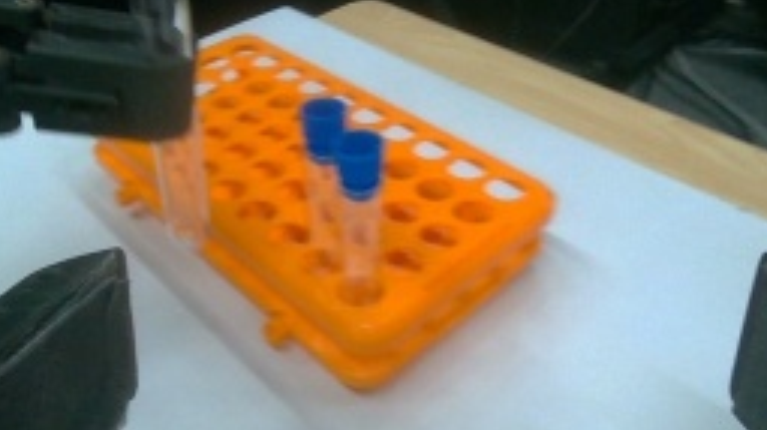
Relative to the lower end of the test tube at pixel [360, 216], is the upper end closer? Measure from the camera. yes
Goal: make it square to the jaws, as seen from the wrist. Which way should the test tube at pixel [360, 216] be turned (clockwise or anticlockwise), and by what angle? turn it clockwise by 1°
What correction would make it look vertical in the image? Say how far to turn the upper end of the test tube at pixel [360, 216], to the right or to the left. turn it right by 1°
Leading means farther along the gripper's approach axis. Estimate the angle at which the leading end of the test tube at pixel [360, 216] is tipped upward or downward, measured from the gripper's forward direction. down by 62°
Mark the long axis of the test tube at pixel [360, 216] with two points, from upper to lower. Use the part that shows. [359, 130] and [361, 302]
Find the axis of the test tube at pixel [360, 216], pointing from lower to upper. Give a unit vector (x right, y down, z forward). x=0.02, y=-0.72, z=-0.69
